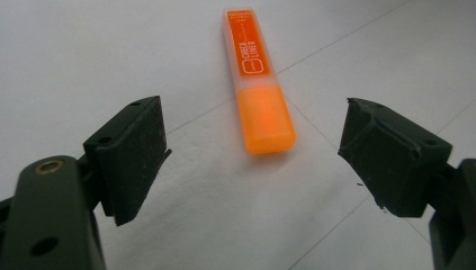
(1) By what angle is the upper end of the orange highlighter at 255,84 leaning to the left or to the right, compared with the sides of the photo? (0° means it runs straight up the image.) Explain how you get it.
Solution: Ends: upper 234,8; lower 274,154
Result: left by 15 degrees
